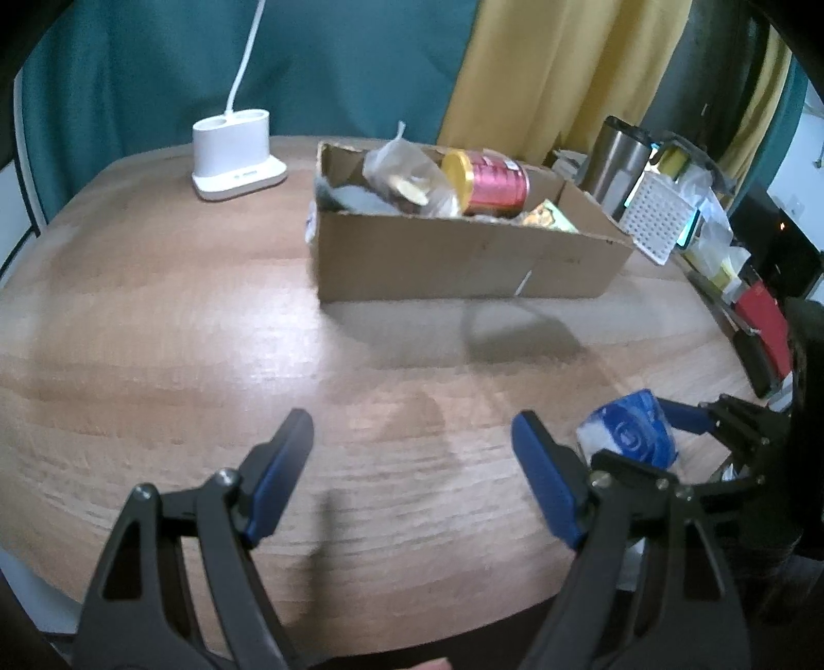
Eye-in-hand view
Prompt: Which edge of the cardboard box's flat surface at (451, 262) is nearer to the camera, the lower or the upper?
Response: upper

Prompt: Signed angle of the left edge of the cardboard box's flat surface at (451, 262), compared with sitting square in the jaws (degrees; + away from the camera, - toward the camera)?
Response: -12

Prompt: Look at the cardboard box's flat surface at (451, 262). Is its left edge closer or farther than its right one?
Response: closer

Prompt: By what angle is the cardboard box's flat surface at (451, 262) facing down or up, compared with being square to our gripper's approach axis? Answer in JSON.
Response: {"direction": "down", "degrees": 43}

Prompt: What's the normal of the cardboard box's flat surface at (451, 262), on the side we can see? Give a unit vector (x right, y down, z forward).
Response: [0.21, 0.83, -0.51]

